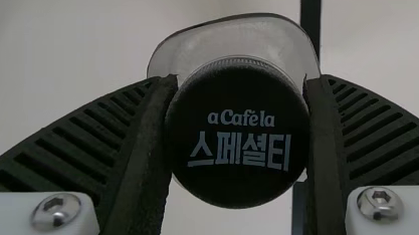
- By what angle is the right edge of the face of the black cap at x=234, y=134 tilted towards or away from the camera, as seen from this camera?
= Towards the camera by 5°
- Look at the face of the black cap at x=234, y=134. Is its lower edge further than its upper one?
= Yes
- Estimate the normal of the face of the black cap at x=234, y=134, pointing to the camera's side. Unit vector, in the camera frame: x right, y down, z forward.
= x=-0.15, y=0.27, z=-0.95
